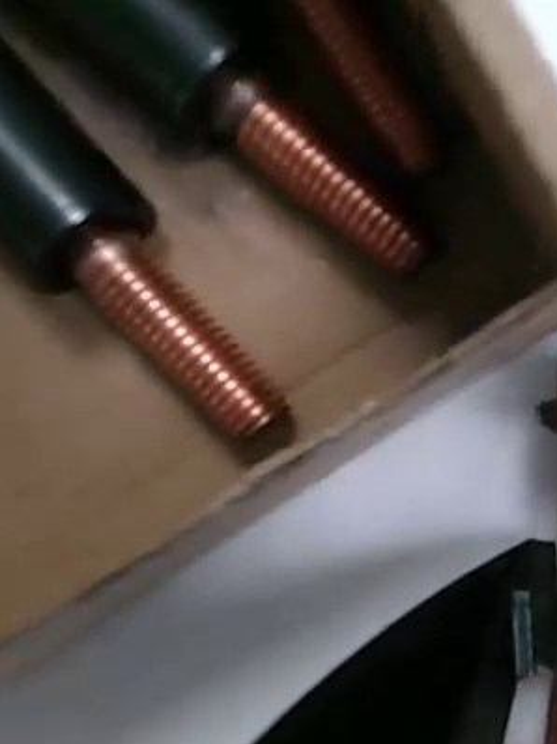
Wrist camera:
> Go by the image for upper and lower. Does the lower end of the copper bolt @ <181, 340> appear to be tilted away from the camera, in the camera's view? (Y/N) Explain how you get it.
Ends: lower <270, 431>; upper <84, 239>
Axis, upper to lower (right, down, forward): x=0.65, y=0.72, z=-0.25
Result: N
